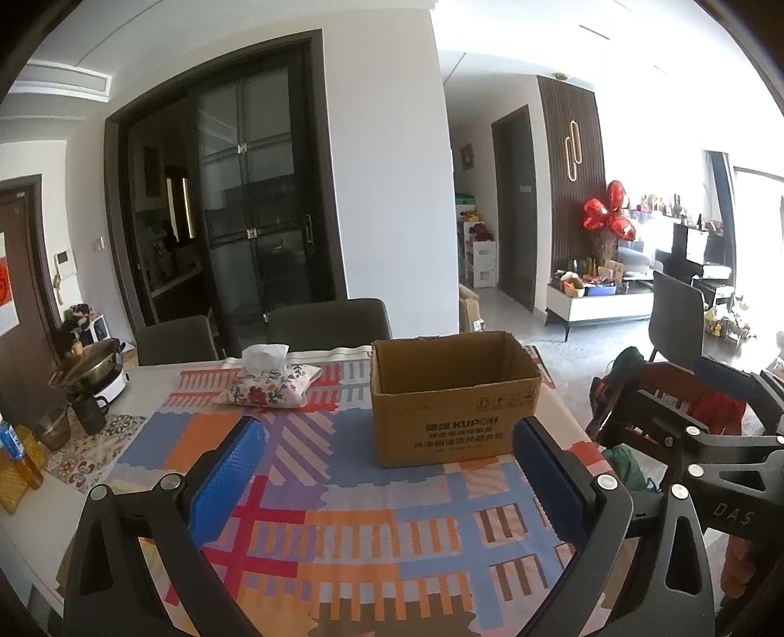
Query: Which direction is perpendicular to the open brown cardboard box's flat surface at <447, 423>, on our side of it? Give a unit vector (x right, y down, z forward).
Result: [0.02, 0.41, -0.91]
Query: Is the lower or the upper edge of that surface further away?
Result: The lower edge
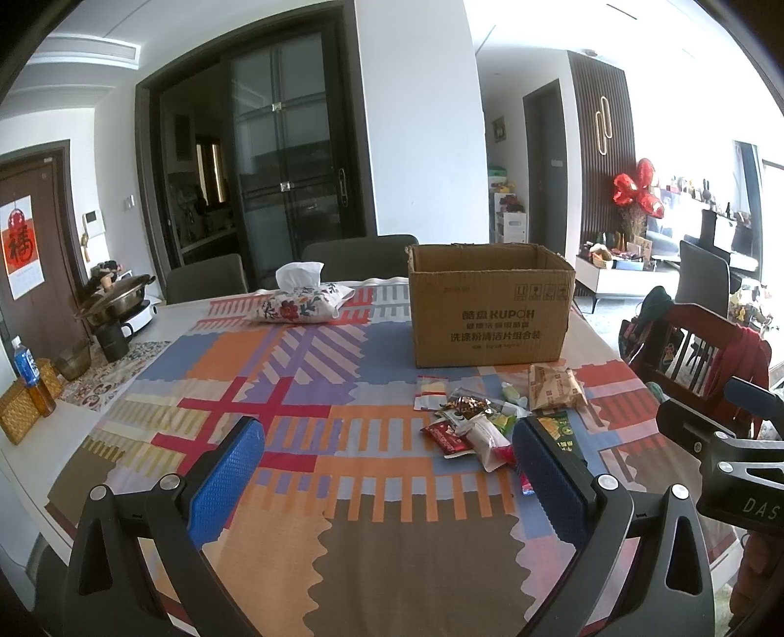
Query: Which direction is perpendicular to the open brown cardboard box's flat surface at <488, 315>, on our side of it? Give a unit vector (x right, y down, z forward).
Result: [-0.08, 0.48, -0.87]
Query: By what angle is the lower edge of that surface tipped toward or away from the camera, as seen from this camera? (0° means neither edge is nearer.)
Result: Away from the camera by 29°
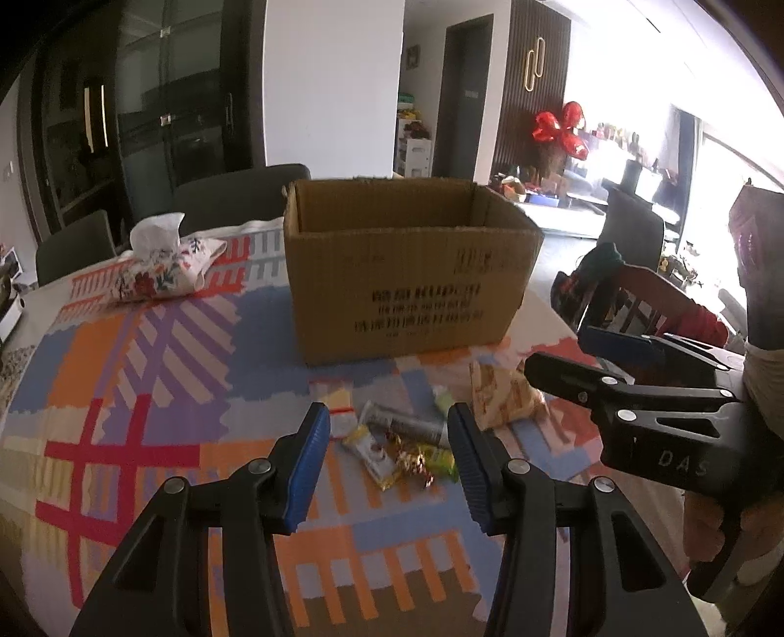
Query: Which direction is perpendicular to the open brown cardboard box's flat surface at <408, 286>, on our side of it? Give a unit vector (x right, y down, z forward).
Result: [0.22, 0.68, -0.70]
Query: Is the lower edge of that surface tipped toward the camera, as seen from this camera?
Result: No
